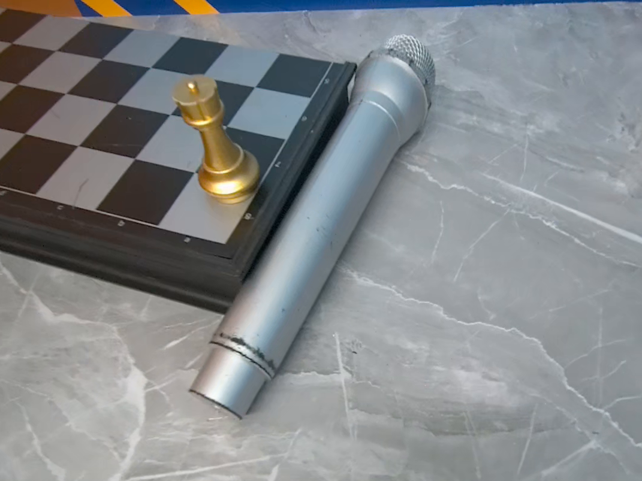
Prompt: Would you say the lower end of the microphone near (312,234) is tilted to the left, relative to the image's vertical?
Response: Yes.

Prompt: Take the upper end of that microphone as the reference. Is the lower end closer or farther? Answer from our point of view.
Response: Closer.

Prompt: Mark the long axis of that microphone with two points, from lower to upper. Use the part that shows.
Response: (213,403) and (422,44)

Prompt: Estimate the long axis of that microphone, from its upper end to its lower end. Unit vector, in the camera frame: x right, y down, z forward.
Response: [-0.46, 0.73, -0.50]

